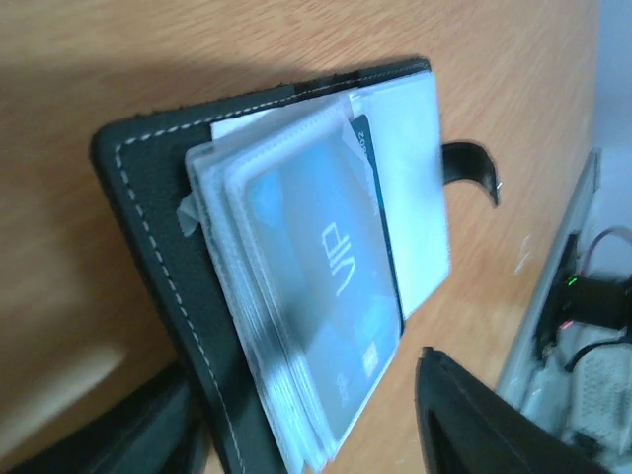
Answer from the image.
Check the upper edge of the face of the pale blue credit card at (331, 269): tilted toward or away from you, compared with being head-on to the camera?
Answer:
Toward
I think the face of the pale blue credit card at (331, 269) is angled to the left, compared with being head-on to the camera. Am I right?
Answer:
No
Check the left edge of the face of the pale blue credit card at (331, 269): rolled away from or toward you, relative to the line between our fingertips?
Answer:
Toward
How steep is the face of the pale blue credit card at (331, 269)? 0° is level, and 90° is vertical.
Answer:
2 deg
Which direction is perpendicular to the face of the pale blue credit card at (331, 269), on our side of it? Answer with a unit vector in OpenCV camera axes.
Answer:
(0.77, 0.10, -0.63)
